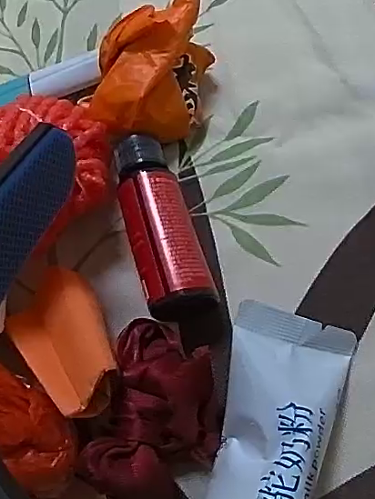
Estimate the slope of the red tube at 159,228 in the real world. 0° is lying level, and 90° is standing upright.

1°.

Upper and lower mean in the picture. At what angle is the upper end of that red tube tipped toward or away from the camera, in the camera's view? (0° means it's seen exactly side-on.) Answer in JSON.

{"direction": "away", "degrees": 29}

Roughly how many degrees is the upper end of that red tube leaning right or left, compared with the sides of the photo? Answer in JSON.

{"direction": "left", "degrees": 17}

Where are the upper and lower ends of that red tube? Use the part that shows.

133,135 and 189,318

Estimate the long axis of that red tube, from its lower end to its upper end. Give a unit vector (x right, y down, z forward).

[-0.27, -0.86, 0.43]

